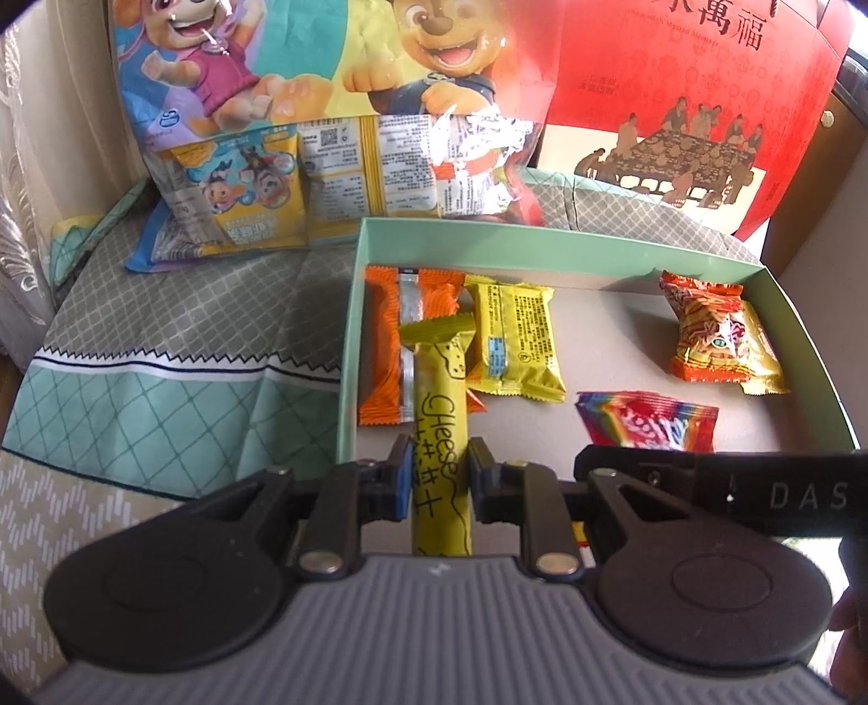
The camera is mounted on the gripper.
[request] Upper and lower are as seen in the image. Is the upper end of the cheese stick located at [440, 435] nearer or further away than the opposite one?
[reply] Further away.
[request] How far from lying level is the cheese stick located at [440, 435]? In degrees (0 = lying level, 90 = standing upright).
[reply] 9°.
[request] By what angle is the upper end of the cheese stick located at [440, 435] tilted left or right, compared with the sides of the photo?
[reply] Right by 1°.
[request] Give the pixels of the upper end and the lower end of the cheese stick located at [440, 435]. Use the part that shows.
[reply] [442, 313] and [438, 557]
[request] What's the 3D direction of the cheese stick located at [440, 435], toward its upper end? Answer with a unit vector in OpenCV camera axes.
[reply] [0.02, -0.90, 0.43]
